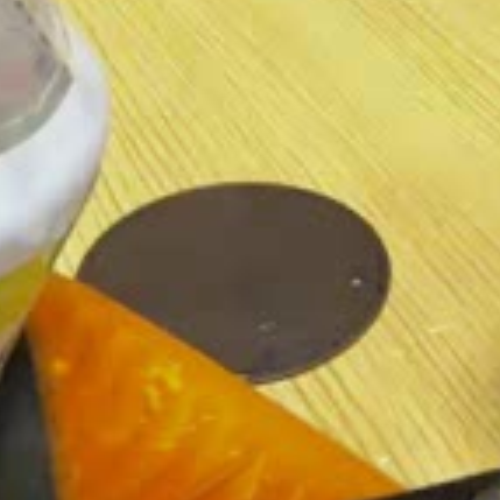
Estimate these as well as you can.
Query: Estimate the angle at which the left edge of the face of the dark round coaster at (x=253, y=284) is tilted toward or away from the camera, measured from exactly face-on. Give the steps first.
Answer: Normal (right, down, forward): [0.00, -0.66, -0.75]
Result: 0 deg
